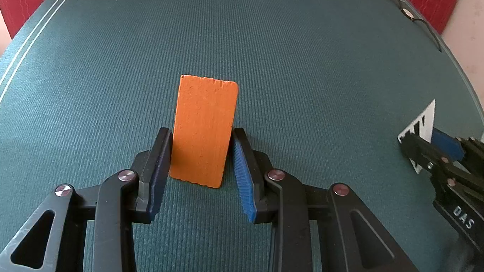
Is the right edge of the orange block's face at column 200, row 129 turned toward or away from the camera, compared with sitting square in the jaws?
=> Toward.
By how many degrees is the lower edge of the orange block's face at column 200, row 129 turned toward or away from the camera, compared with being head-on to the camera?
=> 17° away.
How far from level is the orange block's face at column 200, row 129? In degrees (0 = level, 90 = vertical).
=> 45°.
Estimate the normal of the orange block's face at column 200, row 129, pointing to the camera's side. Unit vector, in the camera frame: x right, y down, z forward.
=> x=0.01, y=0.32, z=-0.95
